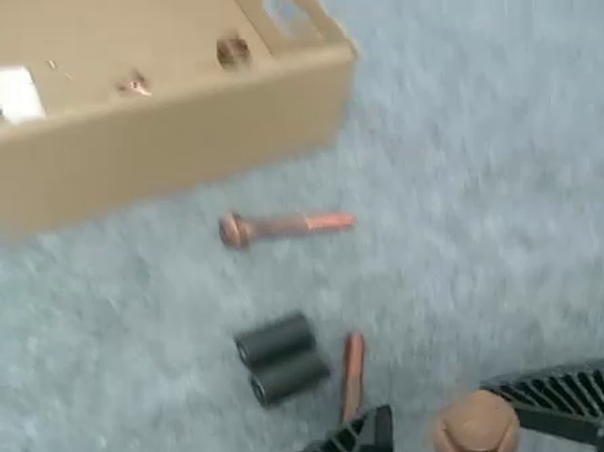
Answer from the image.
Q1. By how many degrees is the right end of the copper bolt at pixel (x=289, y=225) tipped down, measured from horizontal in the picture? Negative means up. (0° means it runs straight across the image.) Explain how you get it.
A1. Ends: right (x=355, y=218); left (x=219, y=233)
Result: -6

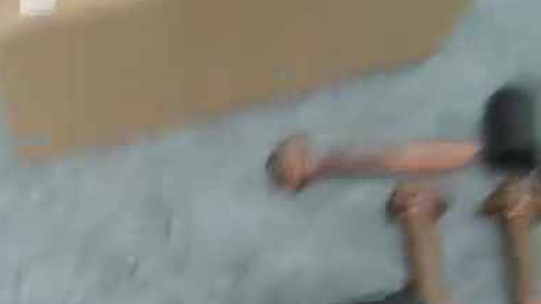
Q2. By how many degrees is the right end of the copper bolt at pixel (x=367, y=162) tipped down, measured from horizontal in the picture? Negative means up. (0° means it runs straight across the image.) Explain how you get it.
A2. Ends: right (x=479, y=156); left (x=267, y=167)
Result: -3

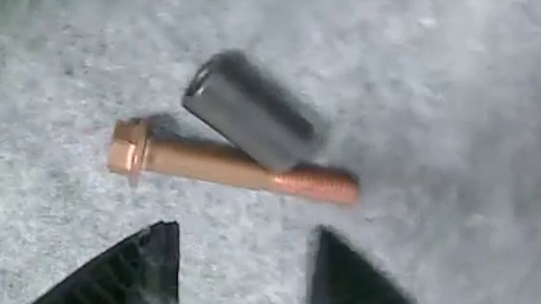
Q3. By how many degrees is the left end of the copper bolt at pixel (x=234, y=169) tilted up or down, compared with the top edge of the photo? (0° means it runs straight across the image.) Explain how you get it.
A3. Ends: left (x=110, y=144); right (x=358, y=194)
Result: up by 11°

